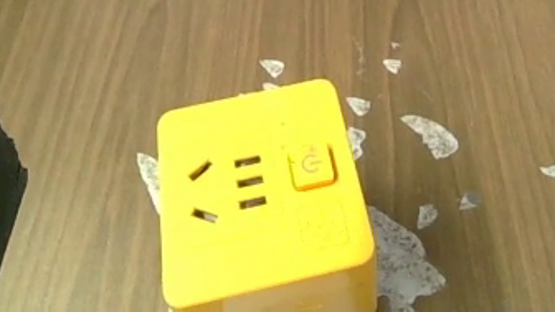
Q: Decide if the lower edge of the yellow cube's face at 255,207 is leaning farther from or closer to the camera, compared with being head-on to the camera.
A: Closer.
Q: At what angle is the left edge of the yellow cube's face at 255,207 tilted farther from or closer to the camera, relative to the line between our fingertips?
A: 3° farther.
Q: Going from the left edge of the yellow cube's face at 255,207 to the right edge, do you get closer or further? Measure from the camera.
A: Closer.
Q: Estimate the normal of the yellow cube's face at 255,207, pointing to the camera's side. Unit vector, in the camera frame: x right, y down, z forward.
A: x=-0.11, y=-0.41, z=-0.90
